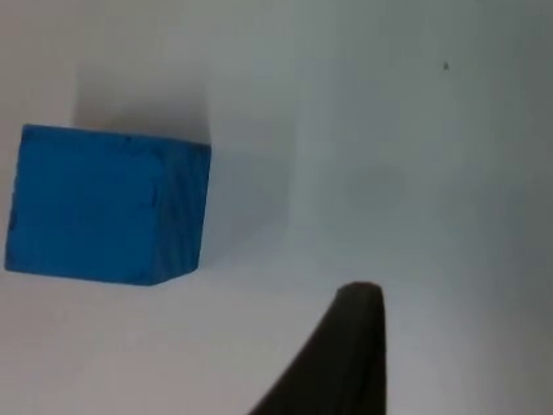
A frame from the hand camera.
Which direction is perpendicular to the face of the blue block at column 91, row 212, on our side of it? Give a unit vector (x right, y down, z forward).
(-0.22, 0.00, -0.98)
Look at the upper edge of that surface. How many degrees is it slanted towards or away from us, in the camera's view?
0°
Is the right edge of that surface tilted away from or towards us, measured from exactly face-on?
towards
